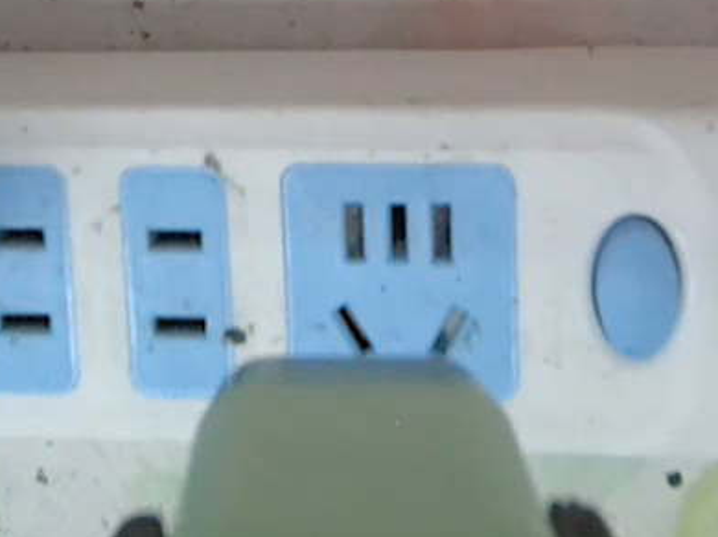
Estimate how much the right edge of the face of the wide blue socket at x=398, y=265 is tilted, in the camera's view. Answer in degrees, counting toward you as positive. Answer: 5
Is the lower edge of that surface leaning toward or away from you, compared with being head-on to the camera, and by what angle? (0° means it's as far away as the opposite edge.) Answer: 25° away
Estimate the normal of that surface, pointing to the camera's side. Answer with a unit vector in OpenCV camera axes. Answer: [-0.11, 0.42, -0.90]
